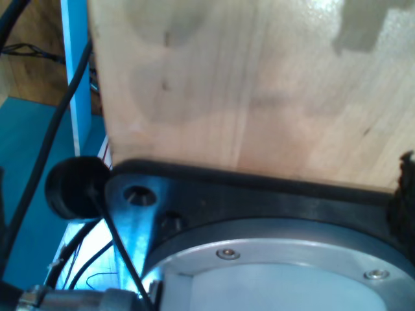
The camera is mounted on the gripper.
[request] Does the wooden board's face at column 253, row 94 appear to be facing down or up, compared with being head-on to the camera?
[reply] down
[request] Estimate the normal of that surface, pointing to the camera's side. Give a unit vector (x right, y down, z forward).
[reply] [-0.09, 0.72, -0.68]
